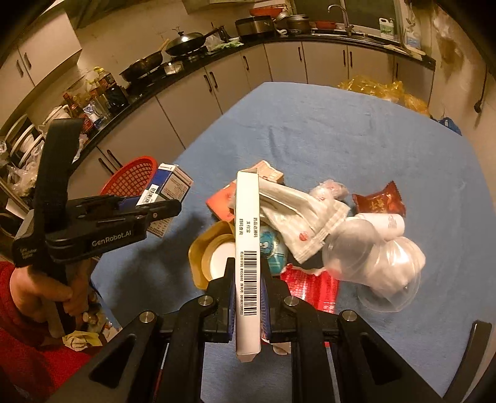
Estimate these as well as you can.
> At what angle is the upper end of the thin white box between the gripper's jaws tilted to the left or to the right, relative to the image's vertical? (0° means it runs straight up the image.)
0 degrees
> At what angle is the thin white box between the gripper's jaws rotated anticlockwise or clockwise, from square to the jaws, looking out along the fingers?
0 degrees
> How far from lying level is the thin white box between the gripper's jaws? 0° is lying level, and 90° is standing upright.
14 degrees
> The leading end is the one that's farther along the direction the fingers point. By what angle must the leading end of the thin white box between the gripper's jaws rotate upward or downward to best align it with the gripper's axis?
Turn it 56 degrees down
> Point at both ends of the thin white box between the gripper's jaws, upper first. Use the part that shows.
(247, 170) and (247, 361)
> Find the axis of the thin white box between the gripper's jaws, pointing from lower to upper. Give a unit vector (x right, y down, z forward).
(-0.01, -0.92, 0.38)
